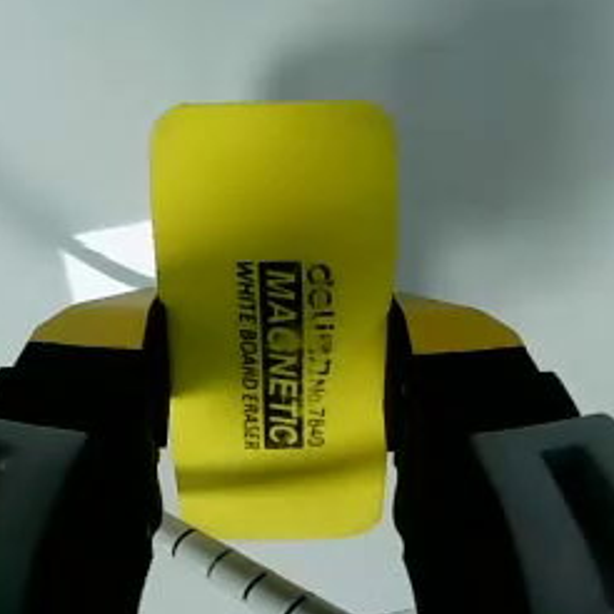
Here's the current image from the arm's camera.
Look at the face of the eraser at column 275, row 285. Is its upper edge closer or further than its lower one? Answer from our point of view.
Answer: Closer.
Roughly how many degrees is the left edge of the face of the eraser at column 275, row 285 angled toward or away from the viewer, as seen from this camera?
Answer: 1° toward the viewer.
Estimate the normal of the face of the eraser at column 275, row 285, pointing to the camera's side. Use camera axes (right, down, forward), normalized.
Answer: [0.07, 0.29, -0.95]
